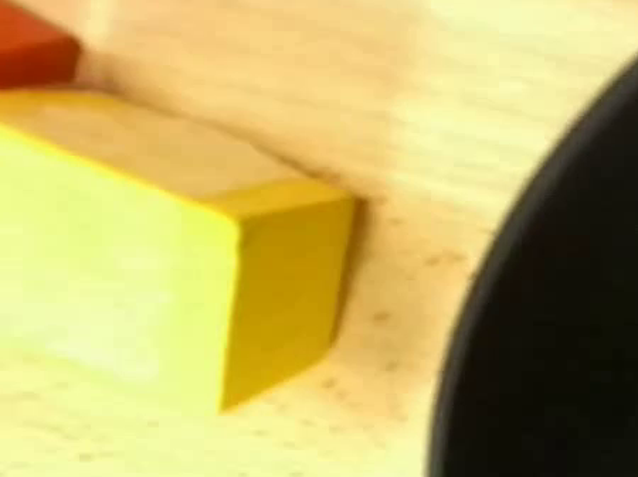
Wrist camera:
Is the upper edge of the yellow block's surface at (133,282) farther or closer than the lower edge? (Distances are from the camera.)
closer
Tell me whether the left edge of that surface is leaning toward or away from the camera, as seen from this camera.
away from the camera
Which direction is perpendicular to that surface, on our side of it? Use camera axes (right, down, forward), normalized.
[-0.45, 0.35, -0.82]
